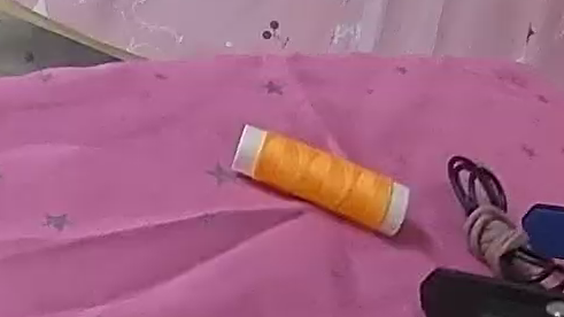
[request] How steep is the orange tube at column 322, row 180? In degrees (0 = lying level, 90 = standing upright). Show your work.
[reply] Ends: left column 237, row 146; right column 405, row 216
Axis, right to left (right, down, forward): x=-0.94, y=-0.35, z=-0.01
Up: x=0.29, y=-0.81, z=-0.51
Result: 1 deg
